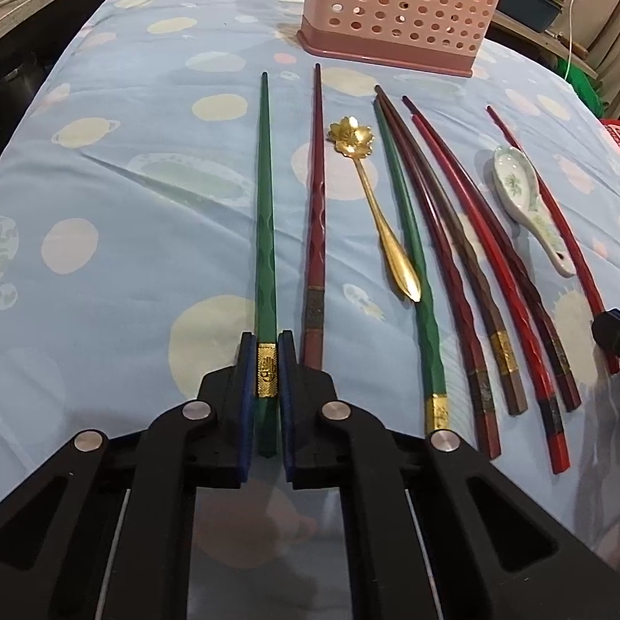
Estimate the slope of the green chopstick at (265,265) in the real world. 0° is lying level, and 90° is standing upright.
1 degree
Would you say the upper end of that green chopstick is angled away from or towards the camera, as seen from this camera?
away
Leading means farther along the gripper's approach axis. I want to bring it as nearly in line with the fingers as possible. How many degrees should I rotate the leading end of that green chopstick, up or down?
turn it down by 40 degrees
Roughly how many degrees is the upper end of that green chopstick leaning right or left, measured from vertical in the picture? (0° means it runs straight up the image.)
left by 1 degree
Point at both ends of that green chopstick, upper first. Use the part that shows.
(263,72) and (267,457)
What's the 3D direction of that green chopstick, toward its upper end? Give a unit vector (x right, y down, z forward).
[-0.07, -0.90, 0.42]
